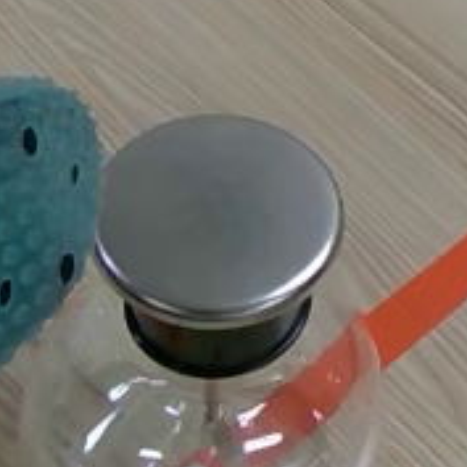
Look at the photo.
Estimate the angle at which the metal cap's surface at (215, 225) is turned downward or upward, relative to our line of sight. upward by 32 degrees
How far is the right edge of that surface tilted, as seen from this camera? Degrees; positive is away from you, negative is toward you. 2
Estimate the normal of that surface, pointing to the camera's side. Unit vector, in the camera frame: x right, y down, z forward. x=0.04, y=-0.52, z=-0.85
